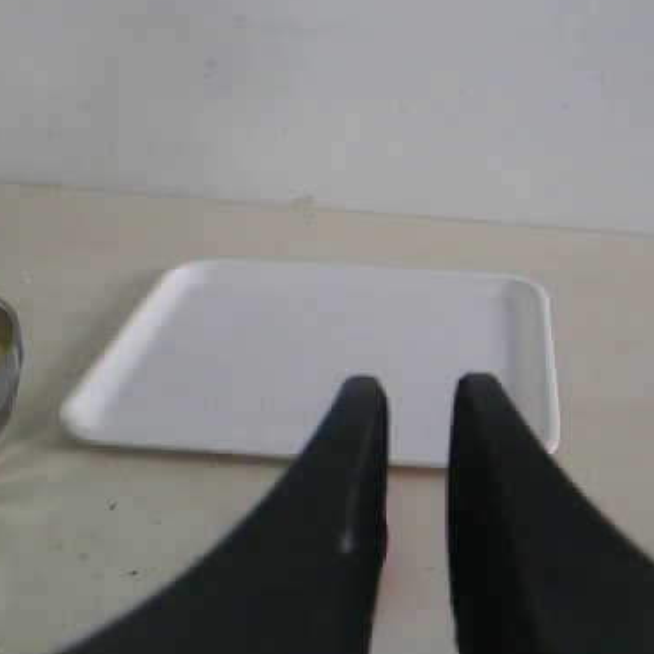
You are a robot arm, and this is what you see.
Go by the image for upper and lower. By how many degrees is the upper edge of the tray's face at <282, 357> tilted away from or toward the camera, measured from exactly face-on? 56 degrees away
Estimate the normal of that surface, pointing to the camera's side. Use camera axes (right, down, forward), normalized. [-0.04, -0.84, -0.53]
